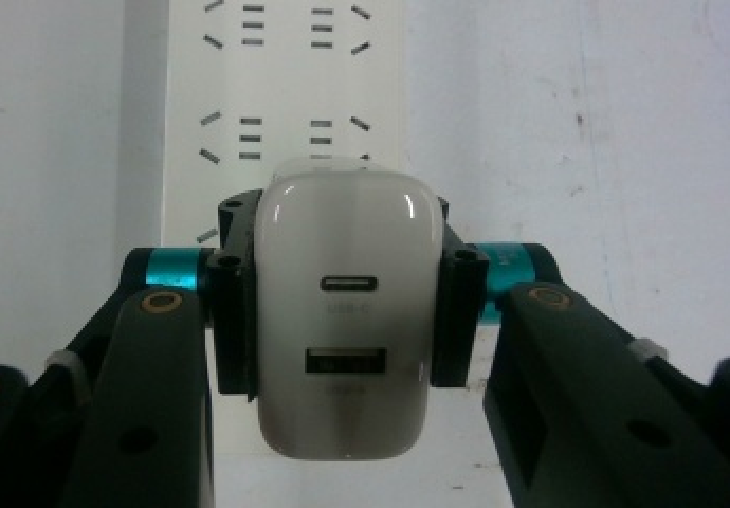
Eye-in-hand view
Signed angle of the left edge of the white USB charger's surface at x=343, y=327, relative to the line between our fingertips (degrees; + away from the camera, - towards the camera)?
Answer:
1
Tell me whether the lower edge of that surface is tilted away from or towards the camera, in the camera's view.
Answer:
away from the camera
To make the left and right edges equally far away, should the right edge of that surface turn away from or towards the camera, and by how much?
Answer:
turn it towards the camera by 5 deg
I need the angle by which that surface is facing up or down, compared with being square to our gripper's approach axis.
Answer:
up by 7 deg
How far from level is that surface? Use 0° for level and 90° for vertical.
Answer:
15 deg
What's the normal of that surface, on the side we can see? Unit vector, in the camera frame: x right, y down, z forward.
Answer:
x=0.14, y=0.19, z=-0.97
